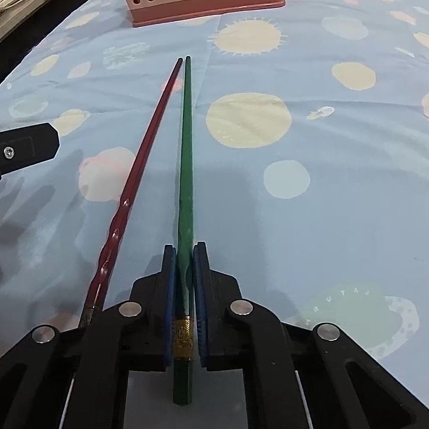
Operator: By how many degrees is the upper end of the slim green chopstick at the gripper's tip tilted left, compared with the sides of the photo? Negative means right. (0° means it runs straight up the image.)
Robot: -1
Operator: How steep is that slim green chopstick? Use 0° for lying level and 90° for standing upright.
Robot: 4°.
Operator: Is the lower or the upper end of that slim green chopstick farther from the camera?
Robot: Upper.
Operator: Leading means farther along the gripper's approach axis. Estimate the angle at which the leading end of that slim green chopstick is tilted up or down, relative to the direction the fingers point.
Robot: 38° up.
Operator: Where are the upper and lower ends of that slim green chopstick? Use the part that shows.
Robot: column 188, row 56 and column 182, row 405
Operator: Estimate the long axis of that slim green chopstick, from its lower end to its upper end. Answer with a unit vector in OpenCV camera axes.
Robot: [-0.04, -0.85, 0.52]
